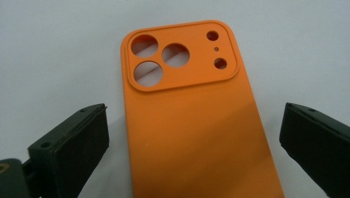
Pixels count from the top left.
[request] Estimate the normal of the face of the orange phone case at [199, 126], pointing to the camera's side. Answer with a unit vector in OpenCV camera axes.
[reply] x=0.00, y=-0.28, z=-0.96
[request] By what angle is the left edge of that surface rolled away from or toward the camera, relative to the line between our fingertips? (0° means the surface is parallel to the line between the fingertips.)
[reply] 0 degrees
